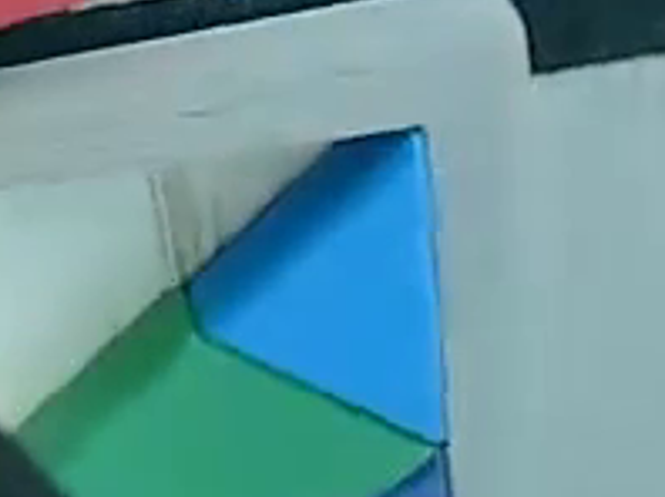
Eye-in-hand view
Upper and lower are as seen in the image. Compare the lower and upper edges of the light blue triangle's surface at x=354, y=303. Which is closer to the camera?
Upper.
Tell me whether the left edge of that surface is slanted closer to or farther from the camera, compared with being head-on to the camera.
Closer.
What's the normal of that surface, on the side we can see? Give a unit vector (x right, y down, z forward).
x=0.29, y=0.64, z=-0.71
